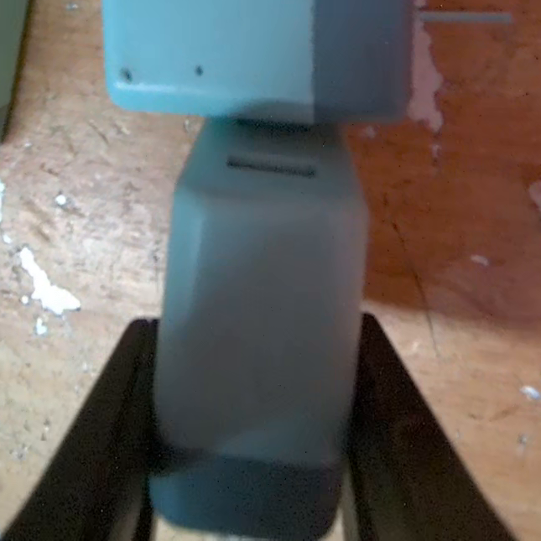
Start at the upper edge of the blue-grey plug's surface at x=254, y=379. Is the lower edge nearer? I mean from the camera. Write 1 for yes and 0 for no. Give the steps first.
Normal (right, down, forward): x=0.03, y=0.46, z=-0.89
Result: 0
